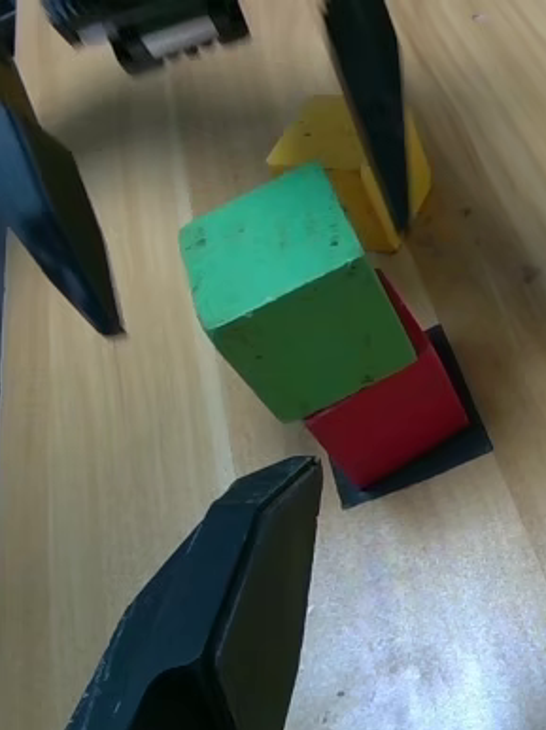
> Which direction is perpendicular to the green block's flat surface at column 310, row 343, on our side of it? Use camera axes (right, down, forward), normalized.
x=0.16, y=0.64, z=-0.75
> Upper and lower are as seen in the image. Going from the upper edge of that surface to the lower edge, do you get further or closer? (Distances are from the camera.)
further
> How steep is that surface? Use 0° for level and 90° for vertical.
86 degrees
